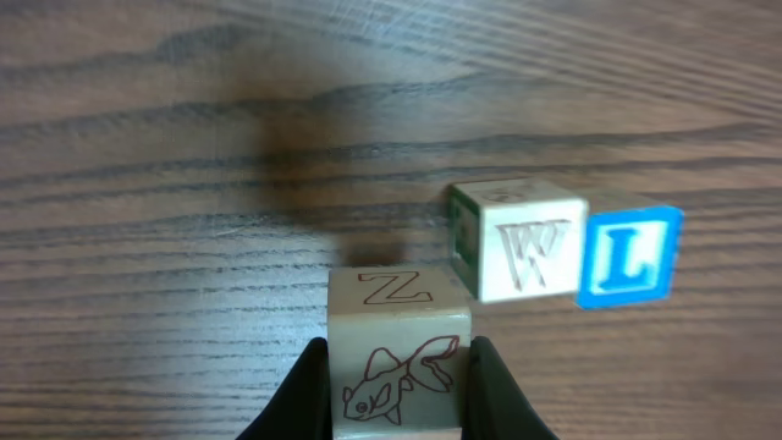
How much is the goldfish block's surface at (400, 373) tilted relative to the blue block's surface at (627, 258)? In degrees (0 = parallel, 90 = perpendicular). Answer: 6°
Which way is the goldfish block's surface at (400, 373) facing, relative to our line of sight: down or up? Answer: down
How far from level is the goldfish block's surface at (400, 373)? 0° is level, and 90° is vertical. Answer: 6°
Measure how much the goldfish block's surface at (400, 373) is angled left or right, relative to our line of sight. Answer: right by 8°
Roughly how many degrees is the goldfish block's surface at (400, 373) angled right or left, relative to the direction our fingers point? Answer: right by 5°
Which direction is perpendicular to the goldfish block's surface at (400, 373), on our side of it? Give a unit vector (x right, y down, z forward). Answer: x=0.09, y=0.21, z=-0.97
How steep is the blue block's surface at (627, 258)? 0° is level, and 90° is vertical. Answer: 1°
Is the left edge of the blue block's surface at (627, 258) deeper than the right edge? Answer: no
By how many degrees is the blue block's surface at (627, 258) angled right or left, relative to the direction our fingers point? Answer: right by 10°
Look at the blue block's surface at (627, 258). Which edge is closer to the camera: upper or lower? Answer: upper
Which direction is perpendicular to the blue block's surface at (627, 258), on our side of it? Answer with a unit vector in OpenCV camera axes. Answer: x=0.16, y=0.27, z=-0.95
